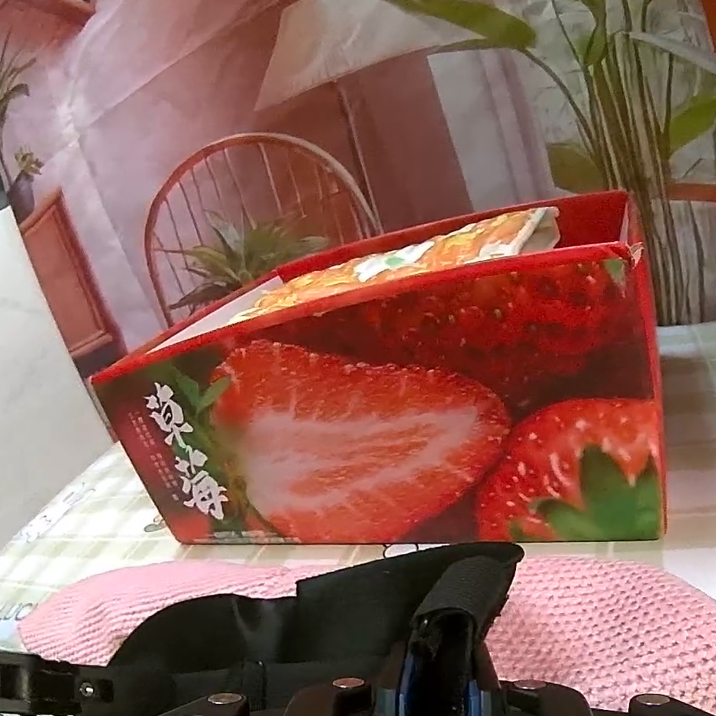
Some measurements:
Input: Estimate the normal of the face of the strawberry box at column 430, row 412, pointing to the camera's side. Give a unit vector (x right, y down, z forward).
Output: [-0.42, 0.39, -0.82]
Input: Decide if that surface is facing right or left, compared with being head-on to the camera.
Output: Left.
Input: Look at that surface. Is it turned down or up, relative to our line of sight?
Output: Down.
